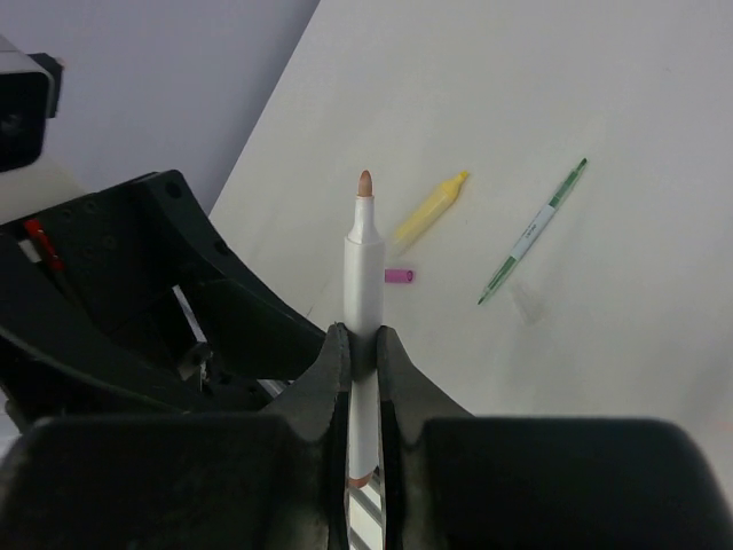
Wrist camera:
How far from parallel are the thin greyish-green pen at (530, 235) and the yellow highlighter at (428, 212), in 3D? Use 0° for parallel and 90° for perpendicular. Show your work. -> Ends: upper (587, 159); lower (479, 304)
Axis, lower to upper (right, down, forward): [0.57, -0.81, -0.14]
Other ends: upper (467, 172); lower (391, 250)
Other axis, lower to upper: [0.67, -0.69, -0.27]
Result: 12°
